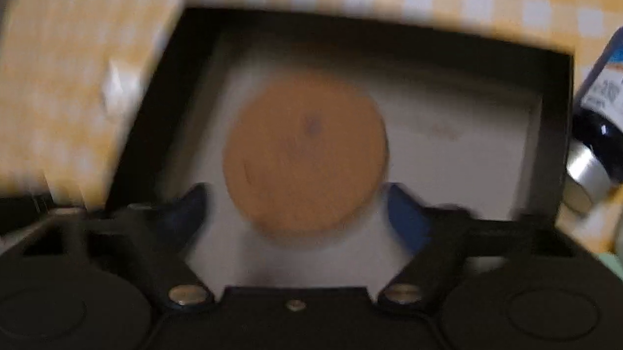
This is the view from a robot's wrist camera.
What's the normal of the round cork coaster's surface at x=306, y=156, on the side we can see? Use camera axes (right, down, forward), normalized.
(-0.29, -0.13, -0.95)
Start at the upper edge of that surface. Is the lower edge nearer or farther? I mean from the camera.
Nearer.
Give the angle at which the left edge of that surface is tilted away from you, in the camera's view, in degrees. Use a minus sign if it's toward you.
18
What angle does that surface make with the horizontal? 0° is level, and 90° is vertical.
4°.
